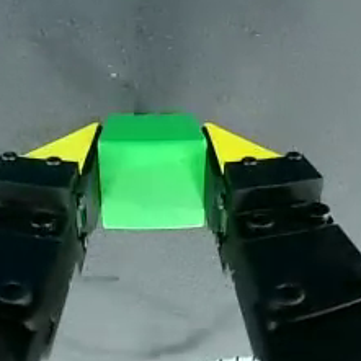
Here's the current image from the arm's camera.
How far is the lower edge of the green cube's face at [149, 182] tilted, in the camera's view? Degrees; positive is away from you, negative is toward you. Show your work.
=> Normal (right, down, forward): [0.13, 0.42, -0.90]
Result: 26
